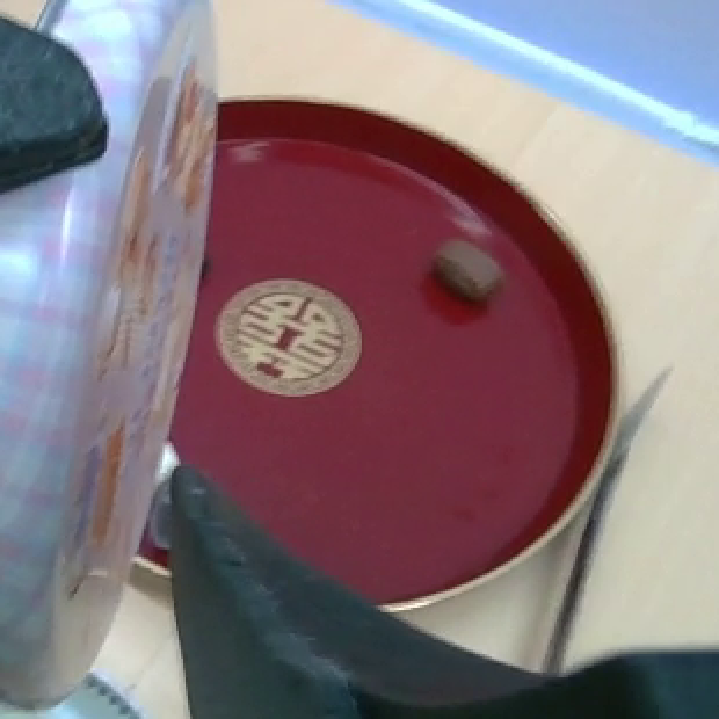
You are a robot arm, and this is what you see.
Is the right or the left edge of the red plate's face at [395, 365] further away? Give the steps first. Normal (right, down, forward): x=0.21, y=-0.54, z=-0.81
Result: right
